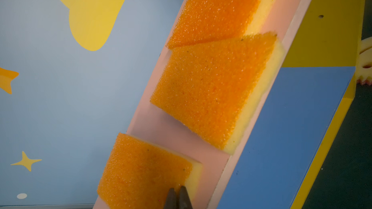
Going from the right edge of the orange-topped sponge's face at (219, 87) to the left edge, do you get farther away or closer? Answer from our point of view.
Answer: Farther away
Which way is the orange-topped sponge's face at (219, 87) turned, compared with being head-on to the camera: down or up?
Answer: Up
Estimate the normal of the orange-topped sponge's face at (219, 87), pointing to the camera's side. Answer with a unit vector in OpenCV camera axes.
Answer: [-0.66, -0.34, -0.67]
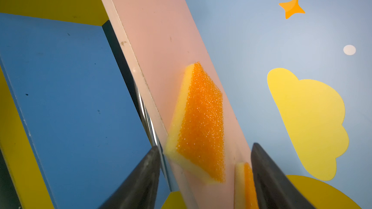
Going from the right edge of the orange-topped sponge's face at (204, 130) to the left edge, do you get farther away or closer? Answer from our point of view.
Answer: Closer
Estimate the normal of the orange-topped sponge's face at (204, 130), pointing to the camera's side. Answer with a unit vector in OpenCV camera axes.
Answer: [0.74, -0.28, -0.61]
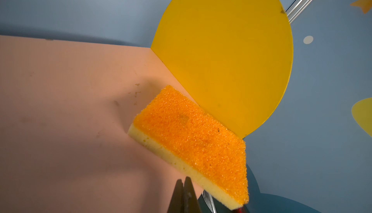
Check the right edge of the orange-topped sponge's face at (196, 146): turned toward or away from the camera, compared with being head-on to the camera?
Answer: Away from the camera
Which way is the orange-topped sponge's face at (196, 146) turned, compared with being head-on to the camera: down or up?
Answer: Up
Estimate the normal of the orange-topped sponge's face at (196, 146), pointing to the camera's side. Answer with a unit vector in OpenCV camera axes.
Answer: [0.47, -0.62, -0.63]
